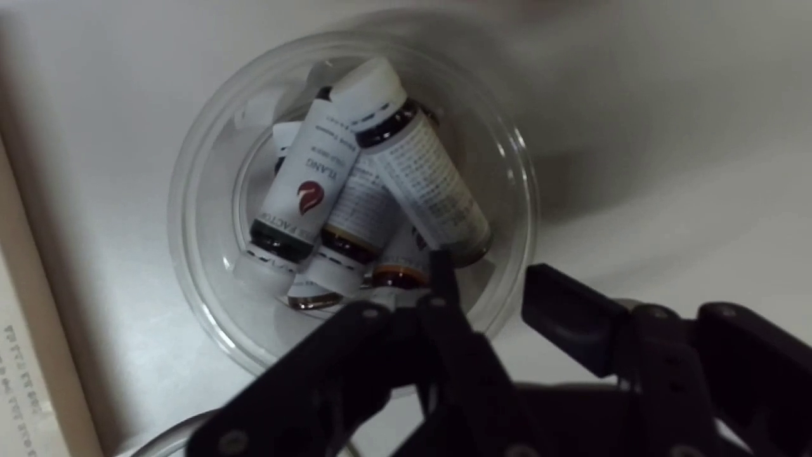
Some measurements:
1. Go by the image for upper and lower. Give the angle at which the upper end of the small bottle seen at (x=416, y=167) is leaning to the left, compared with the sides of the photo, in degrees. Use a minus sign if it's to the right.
36
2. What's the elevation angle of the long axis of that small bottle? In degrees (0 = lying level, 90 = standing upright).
7 degrees.
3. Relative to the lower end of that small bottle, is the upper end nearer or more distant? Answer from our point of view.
Nearer.
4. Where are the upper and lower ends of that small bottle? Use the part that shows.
(x=348, y=73) and (x=480, y=257)
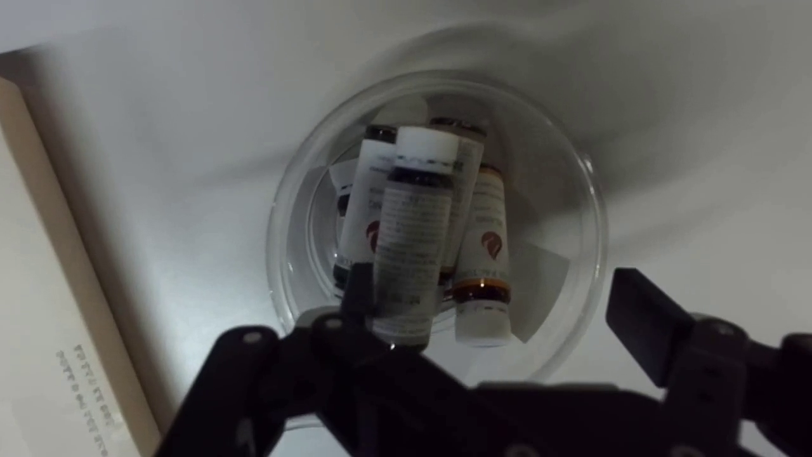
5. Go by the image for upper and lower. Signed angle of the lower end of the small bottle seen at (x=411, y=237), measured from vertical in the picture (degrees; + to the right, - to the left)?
-9
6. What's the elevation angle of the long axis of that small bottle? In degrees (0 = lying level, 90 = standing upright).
2 degrees.
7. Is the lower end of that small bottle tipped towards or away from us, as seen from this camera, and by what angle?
4 degrees away.
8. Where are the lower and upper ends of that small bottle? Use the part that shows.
(x=395, y=347) and (x=428, y=128)
